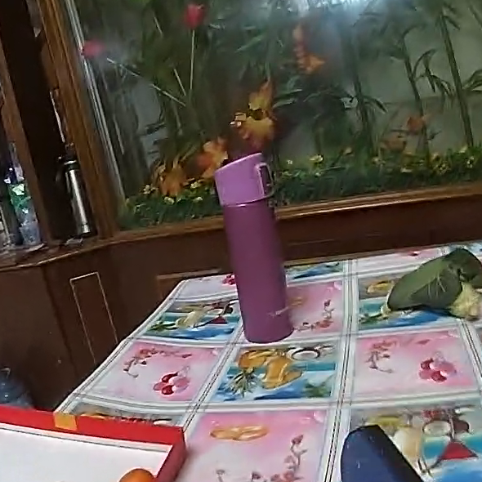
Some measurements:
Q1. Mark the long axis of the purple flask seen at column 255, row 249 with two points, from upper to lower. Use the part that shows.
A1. column 239, row 156 and column 268, row 342

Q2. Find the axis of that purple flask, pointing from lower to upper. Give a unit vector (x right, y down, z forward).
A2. (-0.16, -0.95, -0.26)

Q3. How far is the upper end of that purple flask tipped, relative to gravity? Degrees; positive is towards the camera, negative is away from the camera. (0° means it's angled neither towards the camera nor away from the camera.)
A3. 2

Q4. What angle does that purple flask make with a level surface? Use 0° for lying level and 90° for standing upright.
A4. 88 deg

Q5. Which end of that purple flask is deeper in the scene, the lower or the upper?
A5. Lower

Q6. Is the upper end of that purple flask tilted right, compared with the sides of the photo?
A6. Nope

